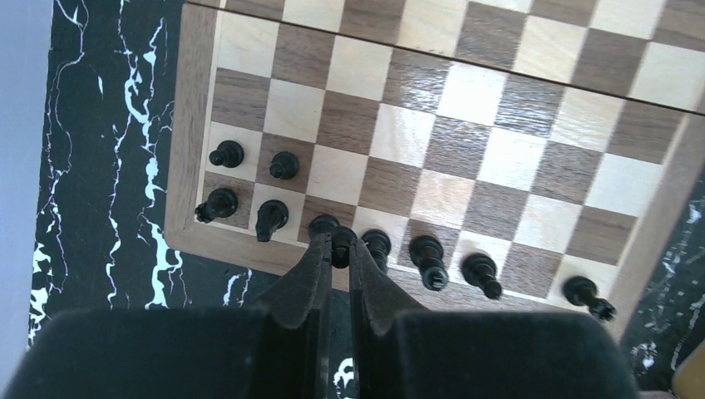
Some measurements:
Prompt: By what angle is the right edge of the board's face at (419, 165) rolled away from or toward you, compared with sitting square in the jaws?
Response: 5 deg toward me.

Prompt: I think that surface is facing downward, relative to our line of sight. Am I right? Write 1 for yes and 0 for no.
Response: 1

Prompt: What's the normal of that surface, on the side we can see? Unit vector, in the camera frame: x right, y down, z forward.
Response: [-0.07, 0.24, -0.97]

